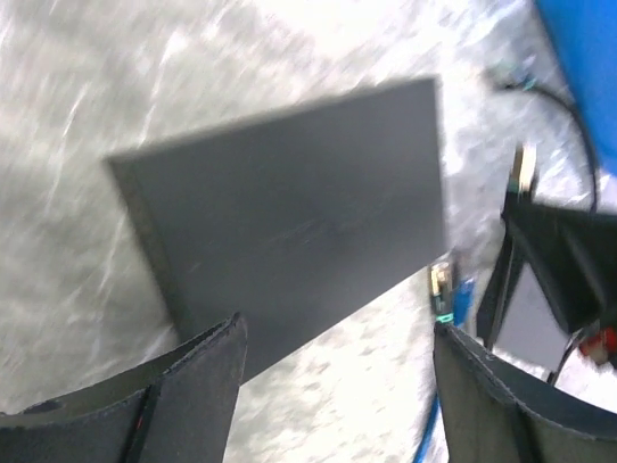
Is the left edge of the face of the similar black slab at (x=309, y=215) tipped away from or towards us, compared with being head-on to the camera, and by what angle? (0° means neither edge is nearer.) towards us by 37°
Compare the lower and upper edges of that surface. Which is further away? the lower edge
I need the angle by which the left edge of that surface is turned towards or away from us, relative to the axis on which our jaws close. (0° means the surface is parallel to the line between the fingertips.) towards us by 43°
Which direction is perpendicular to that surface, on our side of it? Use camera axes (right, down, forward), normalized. x=0.59, y=0.18, z=-0.78
